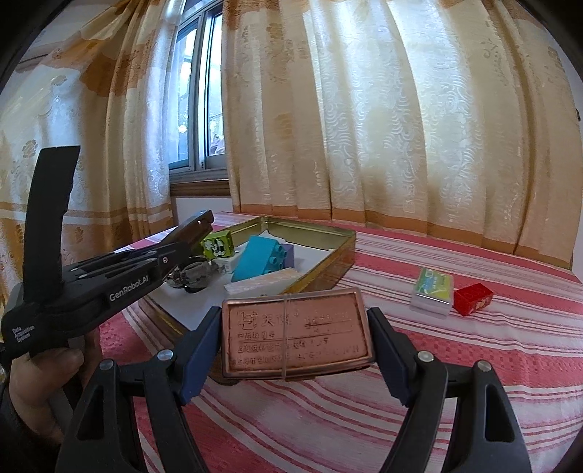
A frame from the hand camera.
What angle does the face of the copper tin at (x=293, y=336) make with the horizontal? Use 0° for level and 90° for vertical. 30 degrees.
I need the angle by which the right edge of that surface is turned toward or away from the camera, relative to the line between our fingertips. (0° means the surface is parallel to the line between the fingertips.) Toward the camera by 3 degrees.
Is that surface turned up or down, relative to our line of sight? Up.
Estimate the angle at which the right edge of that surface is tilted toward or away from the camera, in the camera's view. Toward the camera by 3 degrees.
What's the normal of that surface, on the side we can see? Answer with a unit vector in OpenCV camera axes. x=-0.05, y=-0.65, z=-0.75
